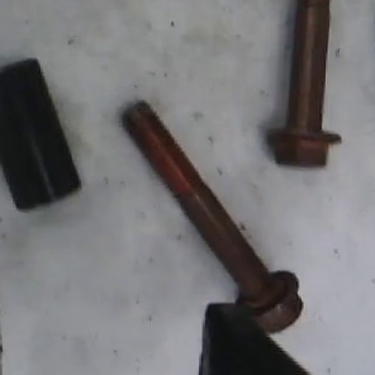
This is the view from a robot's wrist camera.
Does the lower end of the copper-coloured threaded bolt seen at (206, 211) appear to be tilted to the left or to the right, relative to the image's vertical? Right.
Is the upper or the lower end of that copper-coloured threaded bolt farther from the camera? Lower.
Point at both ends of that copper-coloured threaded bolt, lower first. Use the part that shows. (289, 325) and (129, 106)
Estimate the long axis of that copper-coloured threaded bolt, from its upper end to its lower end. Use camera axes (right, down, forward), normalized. [0.56, 0.78, 0.27]
